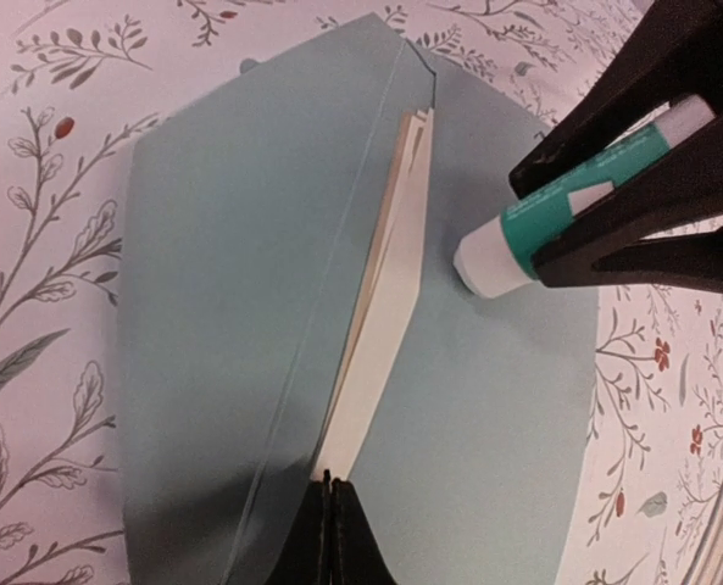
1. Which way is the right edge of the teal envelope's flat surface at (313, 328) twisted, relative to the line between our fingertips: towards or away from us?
Away
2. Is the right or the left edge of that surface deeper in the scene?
Right
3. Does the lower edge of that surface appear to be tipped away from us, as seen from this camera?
No
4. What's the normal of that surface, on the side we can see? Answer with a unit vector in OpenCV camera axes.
[0.38, -0.26, -0.89]
